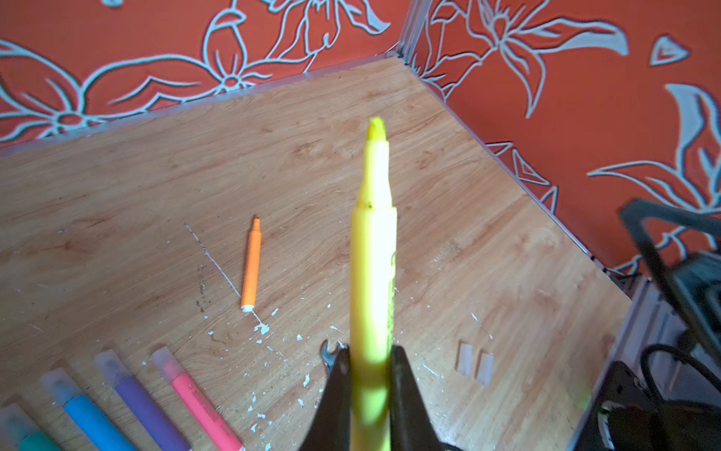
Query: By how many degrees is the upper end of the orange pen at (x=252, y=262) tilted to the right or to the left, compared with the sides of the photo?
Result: 6 deg to the right
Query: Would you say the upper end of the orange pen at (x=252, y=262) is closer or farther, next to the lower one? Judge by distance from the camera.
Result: farther
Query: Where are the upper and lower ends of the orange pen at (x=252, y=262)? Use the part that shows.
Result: (x=257, y=216) and (x=247, y=312)
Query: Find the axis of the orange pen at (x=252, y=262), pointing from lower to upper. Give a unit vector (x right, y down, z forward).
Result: [-0.09, -0.90, 0.43]
